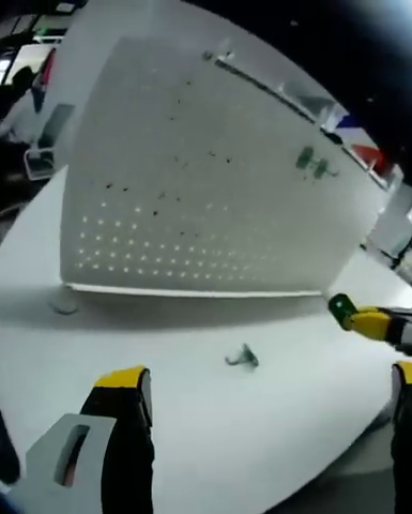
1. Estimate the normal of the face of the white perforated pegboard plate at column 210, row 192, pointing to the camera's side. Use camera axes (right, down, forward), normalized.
(0.32, 0.57, -0.76)
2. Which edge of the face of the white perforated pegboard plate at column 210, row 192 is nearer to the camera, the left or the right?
the left edge
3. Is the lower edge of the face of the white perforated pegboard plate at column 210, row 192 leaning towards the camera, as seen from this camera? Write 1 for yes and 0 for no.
0
